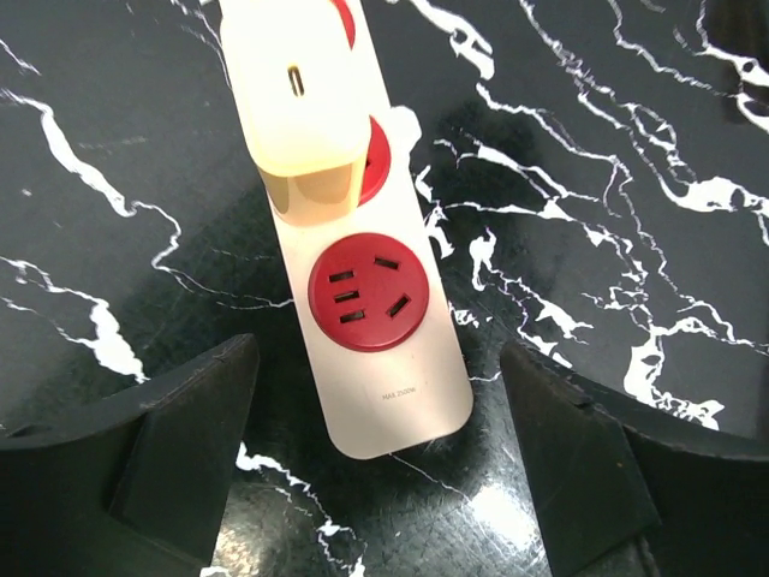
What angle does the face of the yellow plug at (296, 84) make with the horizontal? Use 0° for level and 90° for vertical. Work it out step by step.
Normal (right, down, forward): (0.12, -0.12, -0.99)
Up: (0.11, -0.14, -0.98)
Result: 1°
